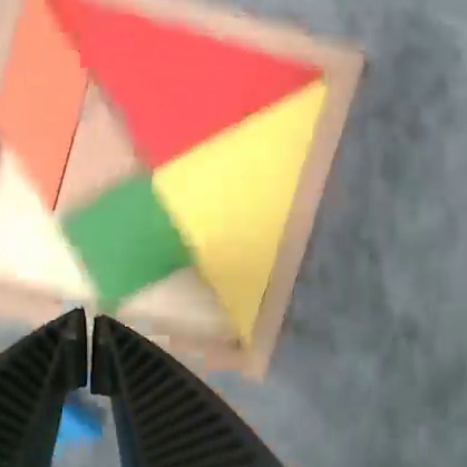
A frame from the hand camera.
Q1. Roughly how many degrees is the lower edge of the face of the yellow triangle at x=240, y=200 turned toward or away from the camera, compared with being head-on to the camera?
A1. 0 degrees

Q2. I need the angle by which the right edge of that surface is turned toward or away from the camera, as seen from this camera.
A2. away by 16 degrees

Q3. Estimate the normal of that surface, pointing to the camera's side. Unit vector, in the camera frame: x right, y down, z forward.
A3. (0.26, 0.06, -0.96)

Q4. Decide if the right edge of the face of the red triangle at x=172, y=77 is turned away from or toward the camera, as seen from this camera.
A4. away

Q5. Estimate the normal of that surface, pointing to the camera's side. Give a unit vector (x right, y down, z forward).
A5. (0.27, 0.02, -0.96)

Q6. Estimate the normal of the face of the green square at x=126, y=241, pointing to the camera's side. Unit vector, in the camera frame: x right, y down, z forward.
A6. (0.26, 0.01, -0.97)

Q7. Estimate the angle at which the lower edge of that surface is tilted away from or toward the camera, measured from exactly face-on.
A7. away by 1 degree

